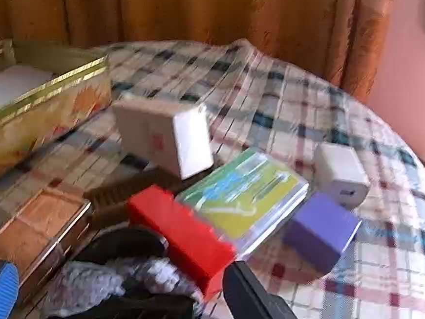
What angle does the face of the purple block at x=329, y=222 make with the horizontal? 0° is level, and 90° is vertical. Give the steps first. Normal (right, down, forward): [0.08, -0.77, -0.63]
Up: [0.11, -0.81, -0.58]
Result: 4 degrees
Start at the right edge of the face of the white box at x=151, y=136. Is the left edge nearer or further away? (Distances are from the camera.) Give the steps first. Normal (right, down, forward): [-0.71, 0.34, -0.62]
Result: further away
